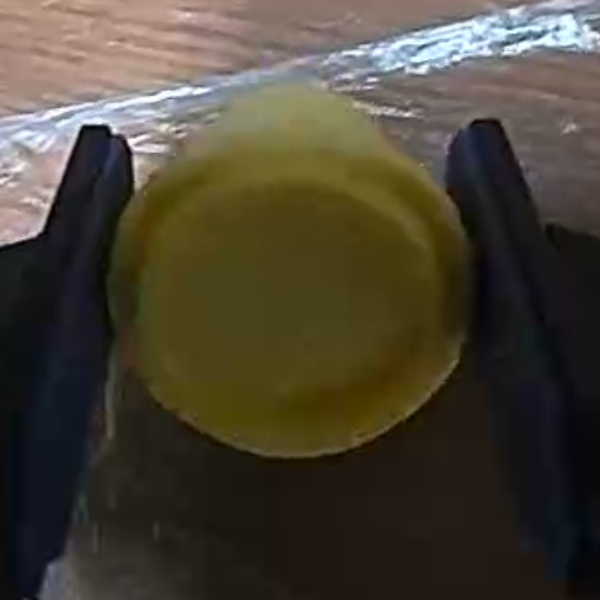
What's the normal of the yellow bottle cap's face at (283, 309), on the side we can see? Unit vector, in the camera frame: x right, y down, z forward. (-0.03, 0.40, -0.92)
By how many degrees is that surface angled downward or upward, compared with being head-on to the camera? 24 degrees down
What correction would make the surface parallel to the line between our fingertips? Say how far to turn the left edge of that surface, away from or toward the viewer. turn it 3 degrees toward the viewer
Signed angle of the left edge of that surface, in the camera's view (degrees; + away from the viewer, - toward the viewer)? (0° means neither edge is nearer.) 3
